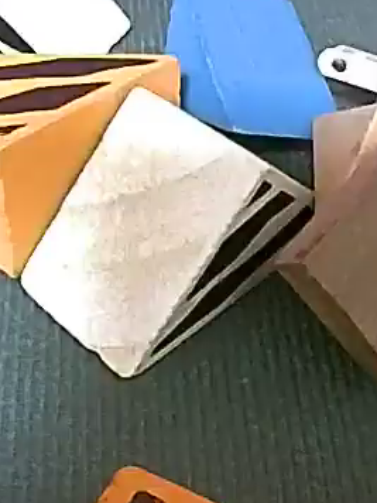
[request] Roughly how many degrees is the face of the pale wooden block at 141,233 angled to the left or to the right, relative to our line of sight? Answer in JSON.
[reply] {"direction": "left", "degrees": 29}
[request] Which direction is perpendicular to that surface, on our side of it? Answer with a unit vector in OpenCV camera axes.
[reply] [-0.43, -0.13, -0.89]
